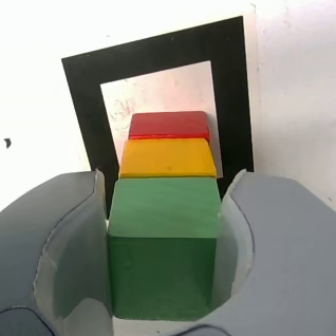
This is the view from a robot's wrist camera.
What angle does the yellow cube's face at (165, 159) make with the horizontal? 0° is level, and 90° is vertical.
88 degrees
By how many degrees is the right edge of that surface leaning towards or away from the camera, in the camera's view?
3 degrees towards the camera
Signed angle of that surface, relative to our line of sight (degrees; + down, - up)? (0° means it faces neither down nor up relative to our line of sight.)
-69
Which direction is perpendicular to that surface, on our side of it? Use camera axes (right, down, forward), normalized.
(-0.02, -0.93, -0.37)
